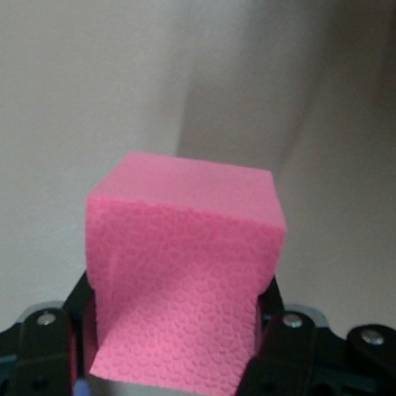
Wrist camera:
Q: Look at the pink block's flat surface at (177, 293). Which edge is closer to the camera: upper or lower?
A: upper
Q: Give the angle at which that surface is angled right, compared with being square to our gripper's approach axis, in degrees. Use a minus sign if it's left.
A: -3
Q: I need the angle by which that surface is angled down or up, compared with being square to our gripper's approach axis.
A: down by 4°
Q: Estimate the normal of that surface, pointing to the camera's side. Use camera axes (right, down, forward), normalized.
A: [-0.08, 0.30, -0.95]
